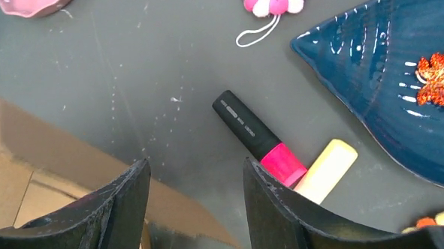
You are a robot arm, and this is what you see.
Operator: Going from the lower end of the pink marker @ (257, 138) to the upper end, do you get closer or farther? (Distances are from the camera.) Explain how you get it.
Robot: Ends: upper (218, 97); lower (297, 181)
Axis, lower to upper (right, down, forward): [-0.64, -0.70, 0.33]
Result: Farther
